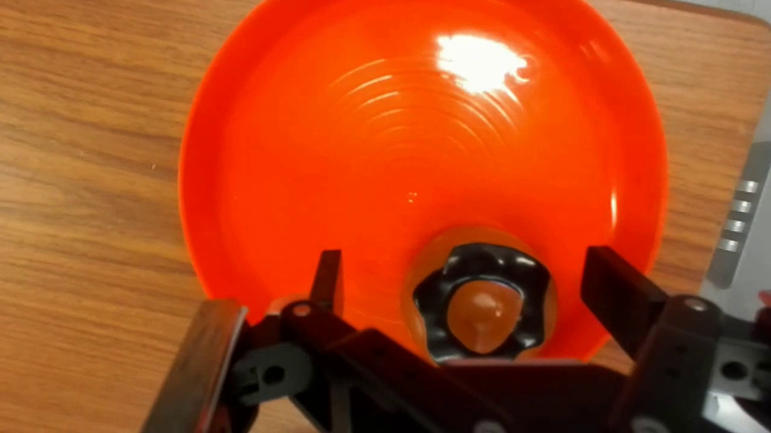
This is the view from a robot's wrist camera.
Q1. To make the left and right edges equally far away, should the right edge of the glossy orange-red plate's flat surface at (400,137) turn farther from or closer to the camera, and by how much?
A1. turn it 2 degrees farther from the camera

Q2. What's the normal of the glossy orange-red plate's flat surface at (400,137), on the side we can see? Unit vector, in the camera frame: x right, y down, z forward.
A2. (-0.06, 0.15, -0.99)

